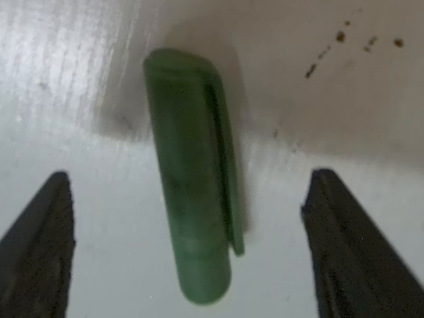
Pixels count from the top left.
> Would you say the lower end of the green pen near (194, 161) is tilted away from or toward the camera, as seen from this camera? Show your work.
Ends: lower (212, 303); upper (179, 46)
Axis, upper to lower (right, down, forward): x=0.10, y=0.79, z=0.60
Result: Away
